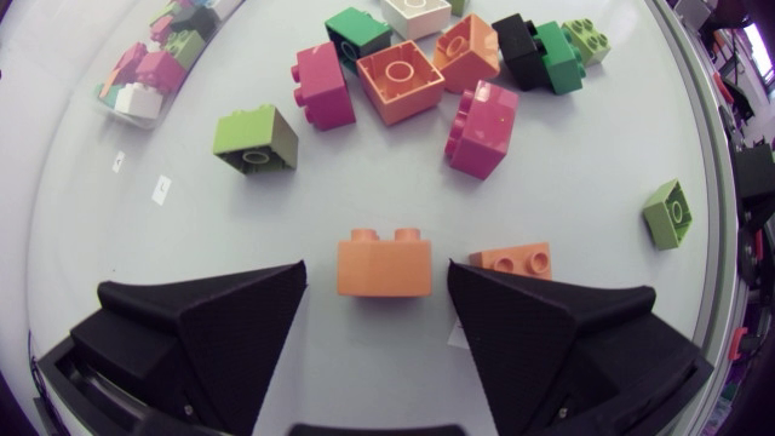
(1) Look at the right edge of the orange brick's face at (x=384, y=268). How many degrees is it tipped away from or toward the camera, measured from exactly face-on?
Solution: toward by 3 deg
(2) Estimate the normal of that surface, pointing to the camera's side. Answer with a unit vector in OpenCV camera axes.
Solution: [-0.05, -0.20, -0.98]
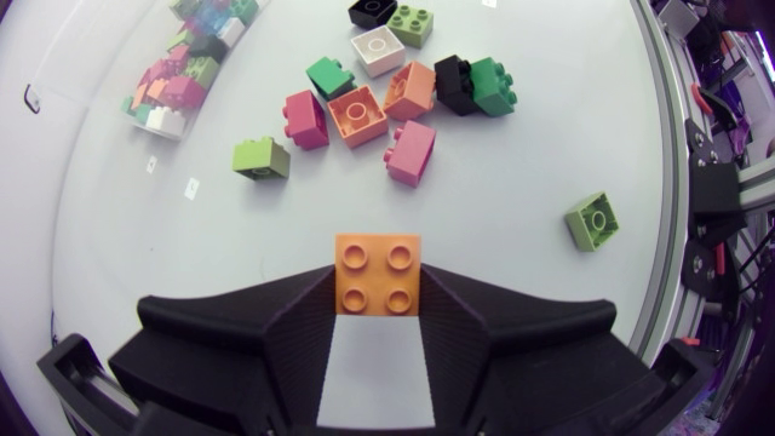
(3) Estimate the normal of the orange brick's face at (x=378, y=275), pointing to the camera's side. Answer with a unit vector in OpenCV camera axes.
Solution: [0.00, -0.29, -0.96]
